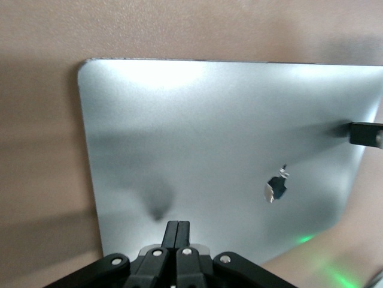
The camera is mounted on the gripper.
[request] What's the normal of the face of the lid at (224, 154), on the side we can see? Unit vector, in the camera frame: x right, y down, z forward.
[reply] x=0.46, y=0.34, z=-0.82
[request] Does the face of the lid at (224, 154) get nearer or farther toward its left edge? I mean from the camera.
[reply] Nearer.
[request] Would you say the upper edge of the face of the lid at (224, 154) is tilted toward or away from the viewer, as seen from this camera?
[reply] Toward the viewer.
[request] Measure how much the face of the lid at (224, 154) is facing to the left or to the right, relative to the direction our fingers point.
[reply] 29° to the right.
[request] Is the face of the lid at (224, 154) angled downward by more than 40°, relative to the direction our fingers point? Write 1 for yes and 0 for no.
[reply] 0
